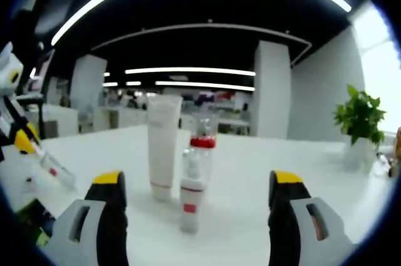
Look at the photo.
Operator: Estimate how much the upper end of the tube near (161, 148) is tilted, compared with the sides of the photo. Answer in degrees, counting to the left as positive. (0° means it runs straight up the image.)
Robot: -2
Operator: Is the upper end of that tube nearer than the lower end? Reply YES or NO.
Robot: YES
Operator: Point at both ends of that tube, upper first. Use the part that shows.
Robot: (164, 95) and (161, 200)
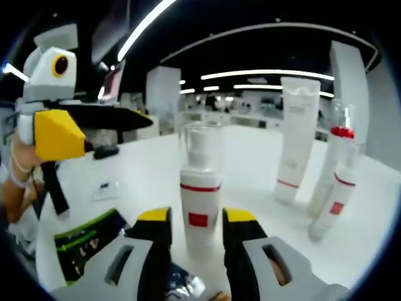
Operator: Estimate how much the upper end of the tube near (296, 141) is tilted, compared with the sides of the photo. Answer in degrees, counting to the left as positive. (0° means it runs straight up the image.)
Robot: -8
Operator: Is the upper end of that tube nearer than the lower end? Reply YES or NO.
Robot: YES
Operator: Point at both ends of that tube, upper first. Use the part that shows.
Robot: (297, 77) and (281, 203)
